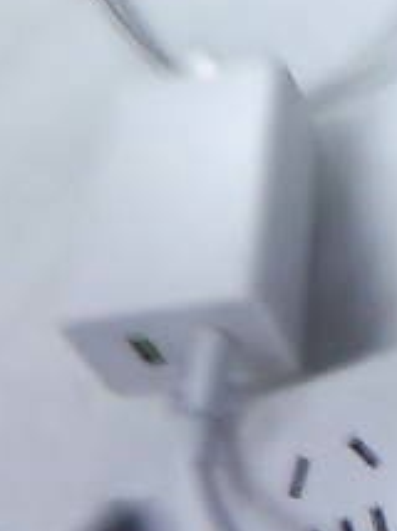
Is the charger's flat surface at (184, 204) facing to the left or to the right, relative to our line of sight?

left

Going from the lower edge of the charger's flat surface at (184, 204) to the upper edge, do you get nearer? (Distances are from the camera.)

no

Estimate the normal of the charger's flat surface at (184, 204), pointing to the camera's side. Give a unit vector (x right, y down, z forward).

x=-0.46, y=-0.42, z=-0.78

